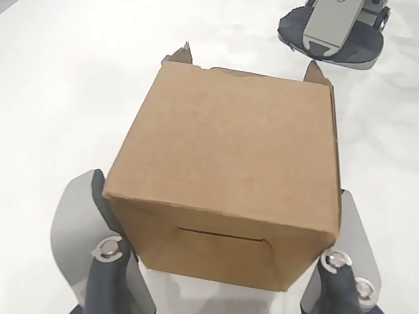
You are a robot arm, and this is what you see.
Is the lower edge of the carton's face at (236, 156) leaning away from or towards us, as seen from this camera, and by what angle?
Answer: towards by 40°
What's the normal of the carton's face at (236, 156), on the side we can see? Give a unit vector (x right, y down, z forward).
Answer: x=0.01, y=-0.64, z=-0.77
